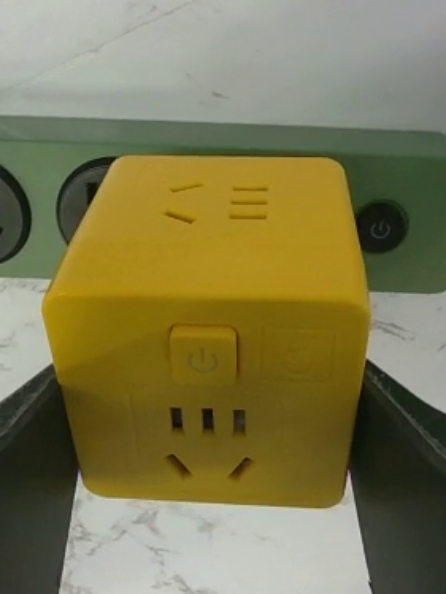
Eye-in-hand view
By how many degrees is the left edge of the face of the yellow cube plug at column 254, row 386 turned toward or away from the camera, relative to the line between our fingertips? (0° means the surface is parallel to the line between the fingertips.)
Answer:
4 degrees away from the camera
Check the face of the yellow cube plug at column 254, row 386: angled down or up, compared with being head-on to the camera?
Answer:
down
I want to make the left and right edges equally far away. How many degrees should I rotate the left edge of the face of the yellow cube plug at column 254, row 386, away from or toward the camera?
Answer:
turn it 2 degrees toward the camera
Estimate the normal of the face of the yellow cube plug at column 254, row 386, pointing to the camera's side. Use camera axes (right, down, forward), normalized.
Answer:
(-0.06, 0.55, -0.83)
